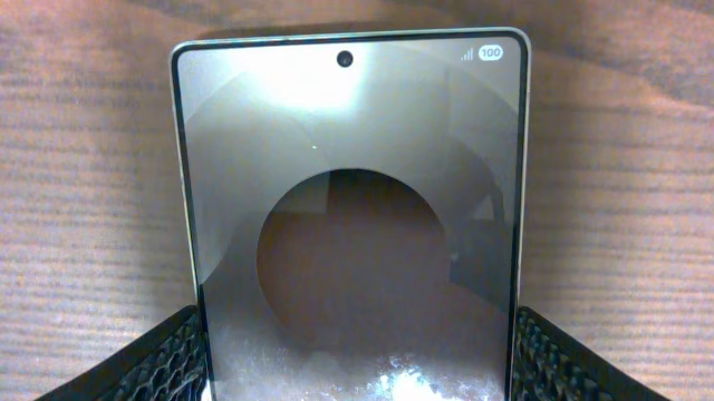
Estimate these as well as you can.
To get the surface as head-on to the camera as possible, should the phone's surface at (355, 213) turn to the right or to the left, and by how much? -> Turn it to the right by 3°.
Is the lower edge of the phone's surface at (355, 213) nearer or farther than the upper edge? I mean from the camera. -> Farther.
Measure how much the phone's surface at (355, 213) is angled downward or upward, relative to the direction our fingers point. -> Upward by 15°.
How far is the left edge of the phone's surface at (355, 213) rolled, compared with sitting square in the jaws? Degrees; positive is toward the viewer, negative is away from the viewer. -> -2
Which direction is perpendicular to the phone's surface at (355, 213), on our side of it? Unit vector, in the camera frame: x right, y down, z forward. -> [-0.04, 0.20, -0.98]
